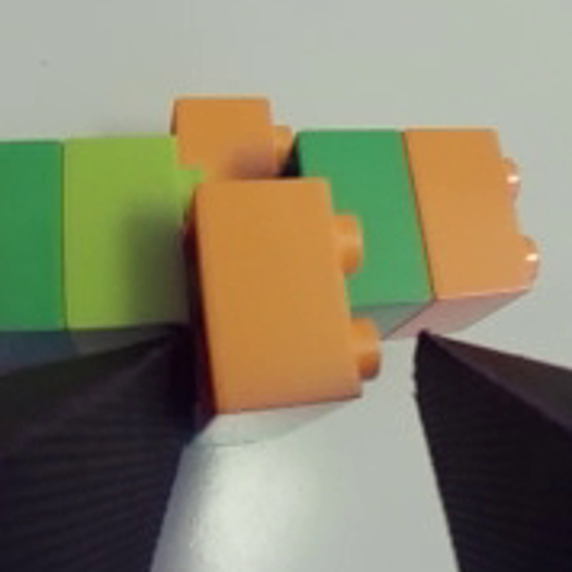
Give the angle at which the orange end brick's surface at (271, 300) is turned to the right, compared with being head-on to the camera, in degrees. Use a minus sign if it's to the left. 11
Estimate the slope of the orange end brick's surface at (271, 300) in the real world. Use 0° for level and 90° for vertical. 13 degrees
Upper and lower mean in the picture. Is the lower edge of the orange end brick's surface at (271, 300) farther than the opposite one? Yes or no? No
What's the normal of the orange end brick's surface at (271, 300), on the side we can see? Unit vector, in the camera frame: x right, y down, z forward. (0.21, -0.27, -0.94)
